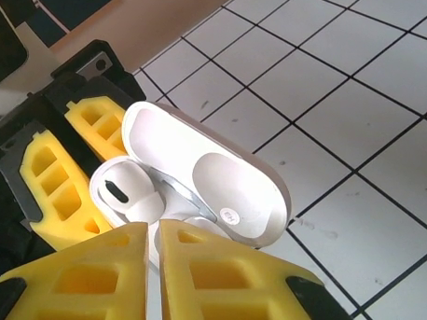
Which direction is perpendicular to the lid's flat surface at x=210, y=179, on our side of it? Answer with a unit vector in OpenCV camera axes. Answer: [-0.54, 0.27, -0.79]
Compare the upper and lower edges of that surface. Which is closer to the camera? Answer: The upper edge
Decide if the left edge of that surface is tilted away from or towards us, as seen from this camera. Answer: Away from us
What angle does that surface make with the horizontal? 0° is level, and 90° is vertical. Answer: 48°
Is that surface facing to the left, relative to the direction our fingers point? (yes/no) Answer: Yes
